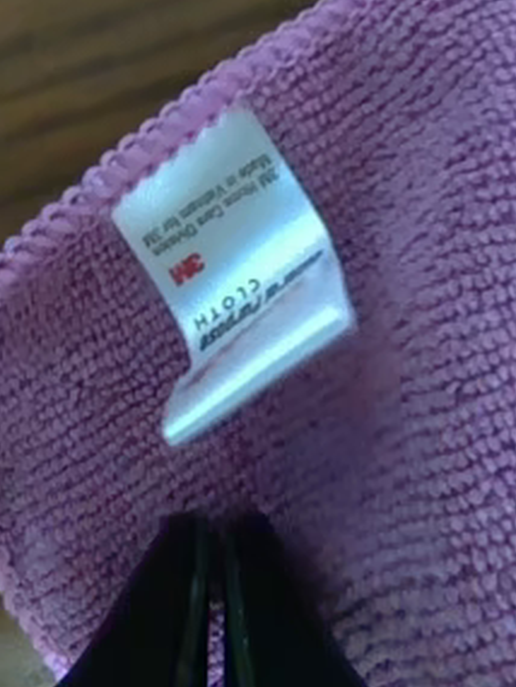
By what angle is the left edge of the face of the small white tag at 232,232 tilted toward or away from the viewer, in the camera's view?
Away from the viewer by 4 deg.
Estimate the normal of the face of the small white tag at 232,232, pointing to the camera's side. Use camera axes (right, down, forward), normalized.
x=-0.04, y=0.14, z=-0.99
